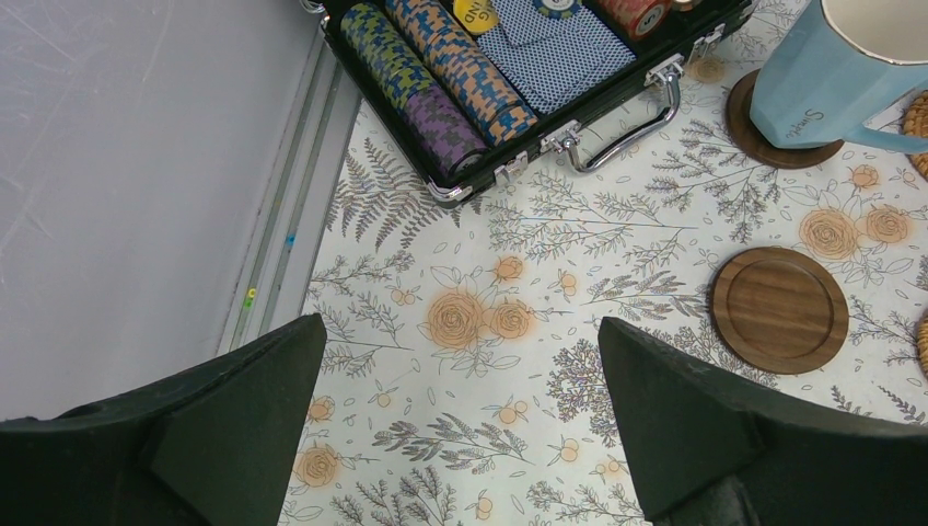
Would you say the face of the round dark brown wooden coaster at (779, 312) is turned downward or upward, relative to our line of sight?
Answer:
Up.
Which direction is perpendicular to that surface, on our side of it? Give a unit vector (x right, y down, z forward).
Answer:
x=-0.11, y=-0.27, z=-0.96
